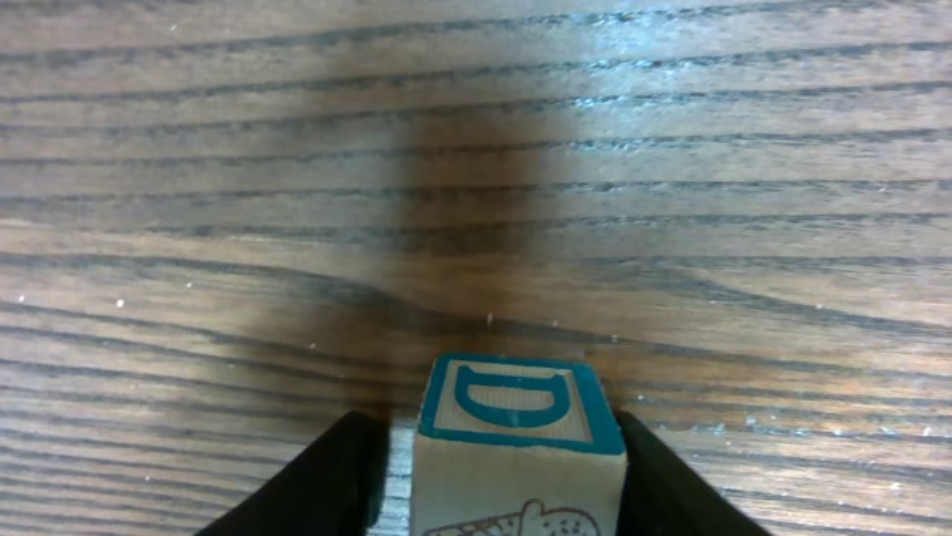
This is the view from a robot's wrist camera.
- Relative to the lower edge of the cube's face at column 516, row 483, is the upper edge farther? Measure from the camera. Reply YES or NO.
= NO
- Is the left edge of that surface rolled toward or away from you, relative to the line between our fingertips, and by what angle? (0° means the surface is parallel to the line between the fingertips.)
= 2° away from me
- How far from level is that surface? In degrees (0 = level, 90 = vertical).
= 7°
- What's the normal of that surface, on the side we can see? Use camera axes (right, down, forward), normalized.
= [-0.03, 0.13, -0.99]
